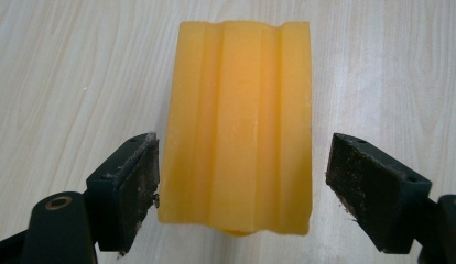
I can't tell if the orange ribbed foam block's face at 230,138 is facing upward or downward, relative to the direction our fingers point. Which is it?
upward
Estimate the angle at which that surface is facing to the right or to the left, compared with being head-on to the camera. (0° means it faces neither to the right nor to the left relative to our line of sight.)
to the left by 3 degrees
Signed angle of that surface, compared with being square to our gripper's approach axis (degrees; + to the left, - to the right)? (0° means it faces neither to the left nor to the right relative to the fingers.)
6
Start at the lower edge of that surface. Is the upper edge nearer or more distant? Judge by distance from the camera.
more distant
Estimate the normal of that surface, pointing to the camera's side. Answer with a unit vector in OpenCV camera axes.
(-0.07, -0.21, -0.97)
